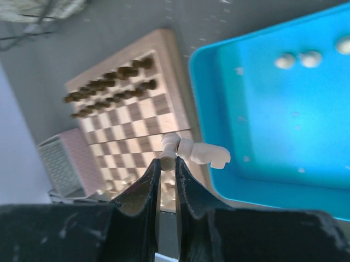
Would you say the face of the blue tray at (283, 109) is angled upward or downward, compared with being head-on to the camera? Down
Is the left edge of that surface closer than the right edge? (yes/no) No
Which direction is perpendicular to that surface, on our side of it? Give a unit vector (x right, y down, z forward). (-0.58, 0.31, -0.75)
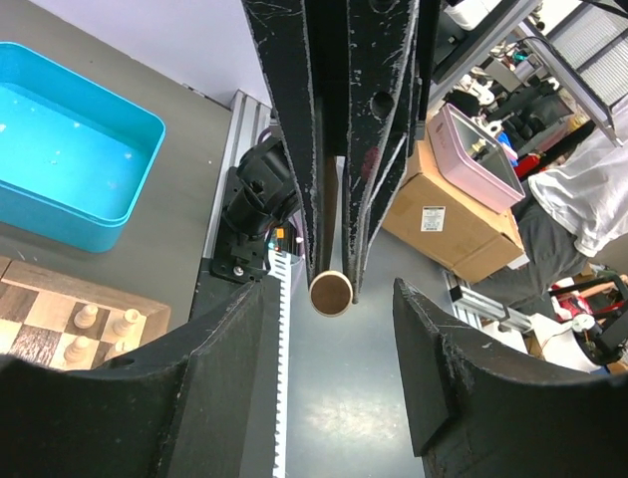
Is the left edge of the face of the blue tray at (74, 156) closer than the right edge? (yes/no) Yes
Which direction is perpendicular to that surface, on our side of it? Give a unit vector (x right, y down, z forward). (0.58, -0.51, -0.63)
